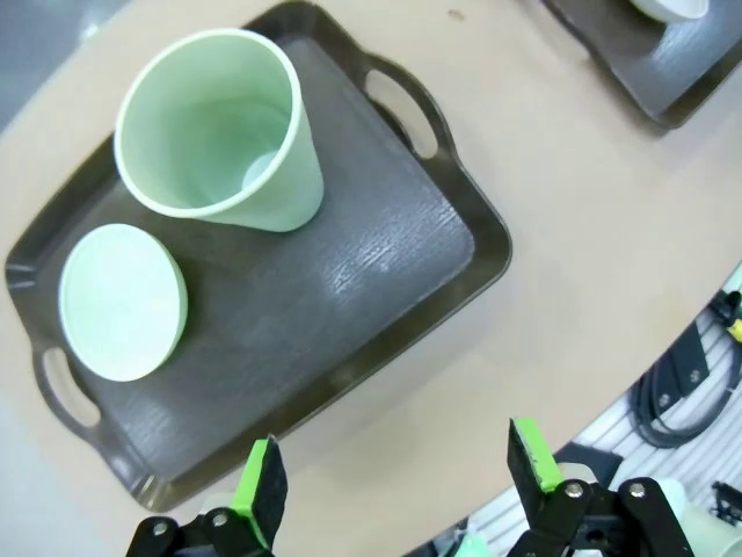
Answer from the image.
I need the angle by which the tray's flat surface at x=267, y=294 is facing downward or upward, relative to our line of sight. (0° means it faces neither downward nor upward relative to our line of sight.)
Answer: 2° down
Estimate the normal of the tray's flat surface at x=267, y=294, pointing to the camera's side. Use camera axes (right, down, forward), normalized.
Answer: [-0.02, 0.00, -1.00]
